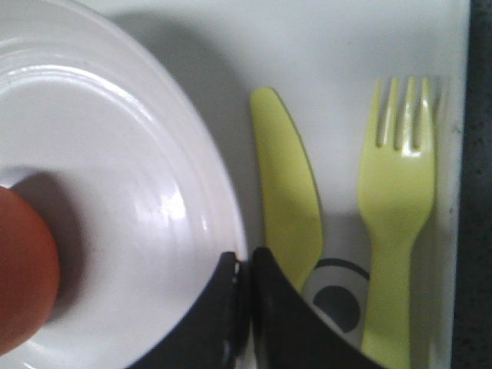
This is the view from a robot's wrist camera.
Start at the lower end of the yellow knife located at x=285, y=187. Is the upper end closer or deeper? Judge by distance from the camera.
Deeper
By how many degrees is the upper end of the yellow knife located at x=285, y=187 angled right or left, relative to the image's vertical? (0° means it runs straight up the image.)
Left by 9 degrees
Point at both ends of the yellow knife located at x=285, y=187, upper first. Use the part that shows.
x=270, y=86 and x=302, y=291
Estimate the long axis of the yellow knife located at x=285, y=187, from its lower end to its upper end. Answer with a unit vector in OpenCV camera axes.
[-0.13, -0.98, 0.17]
